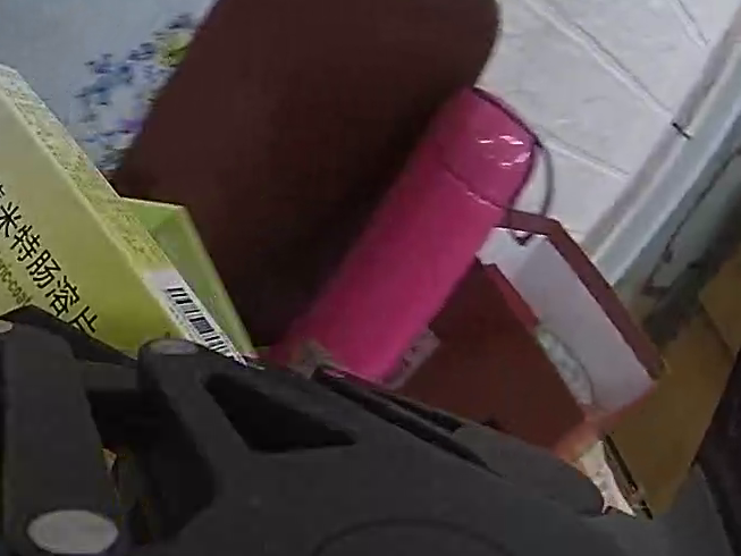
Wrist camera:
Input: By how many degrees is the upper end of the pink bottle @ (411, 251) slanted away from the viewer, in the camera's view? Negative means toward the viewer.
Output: -9
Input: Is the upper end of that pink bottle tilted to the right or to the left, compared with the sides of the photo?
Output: To the right
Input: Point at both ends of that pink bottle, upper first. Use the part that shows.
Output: (502, 103) and (307, 390)
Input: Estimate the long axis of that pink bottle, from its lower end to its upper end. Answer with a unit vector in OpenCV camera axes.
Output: x=0.59, y=-0.78, z=-0.19
